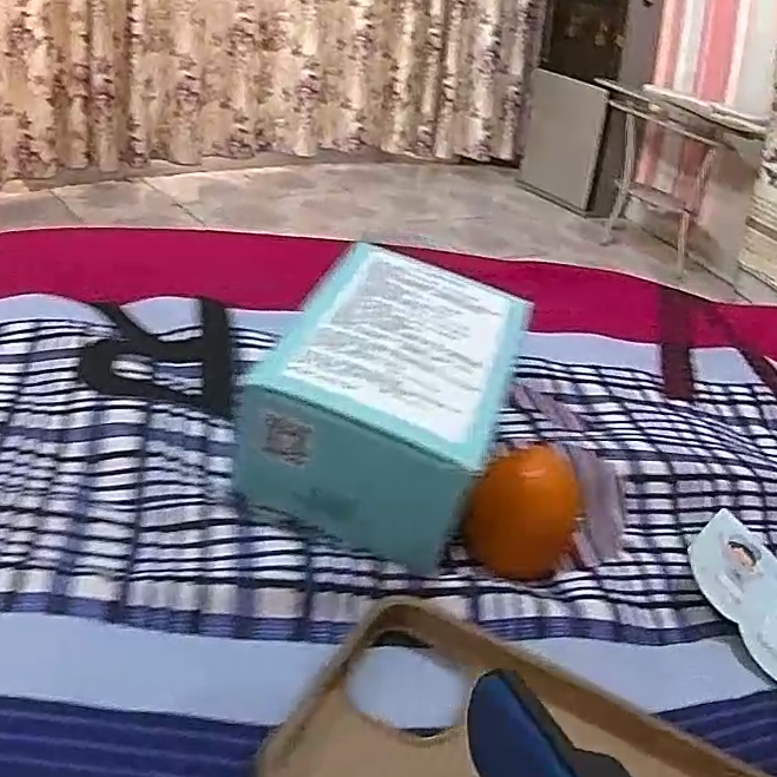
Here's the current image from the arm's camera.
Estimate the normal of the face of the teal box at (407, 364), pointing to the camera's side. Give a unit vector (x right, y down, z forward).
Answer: (0.24, -0.76, -0.60)
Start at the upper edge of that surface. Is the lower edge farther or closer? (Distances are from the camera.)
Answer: closer
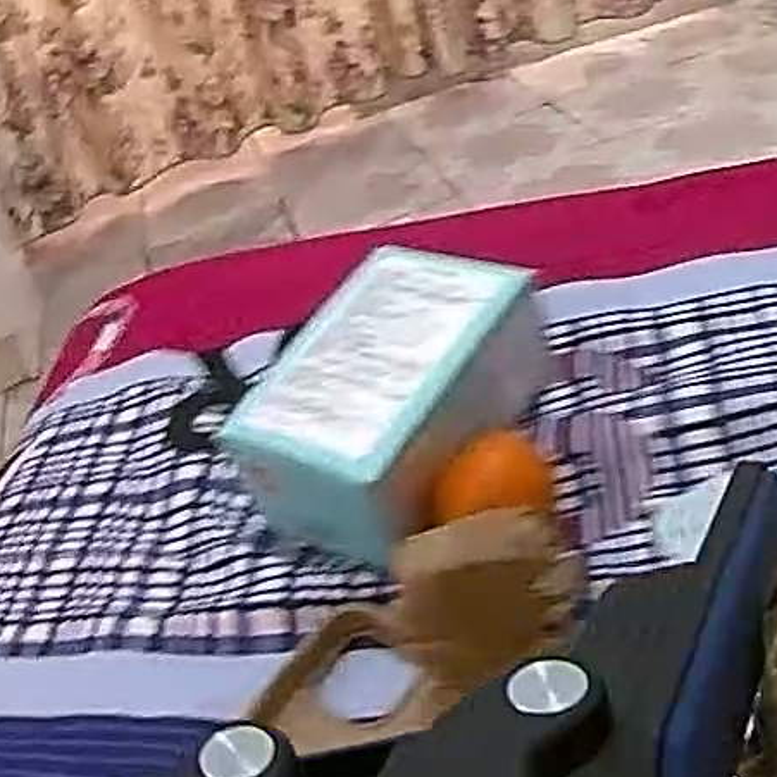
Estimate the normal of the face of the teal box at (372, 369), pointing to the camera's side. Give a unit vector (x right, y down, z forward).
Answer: (-0.29, -0.73, -0.62)
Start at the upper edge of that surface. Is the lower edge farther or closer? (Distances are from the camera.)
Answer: closer
